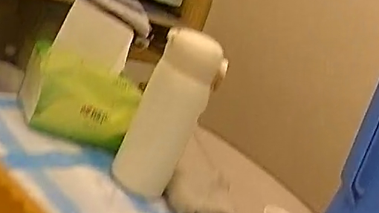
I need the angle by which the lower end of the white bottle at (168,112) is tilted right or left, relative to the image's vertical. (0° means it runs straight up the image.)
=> Left by 24 deg.
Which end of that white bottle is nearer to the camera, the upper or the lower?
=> The upper end.
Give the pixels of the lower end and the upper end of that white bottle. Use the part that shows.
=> (130,191) and (202,32)
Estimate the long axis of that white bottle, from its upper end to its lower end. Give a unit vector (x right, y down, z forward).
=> [-0.45, 0.85, 0.27]
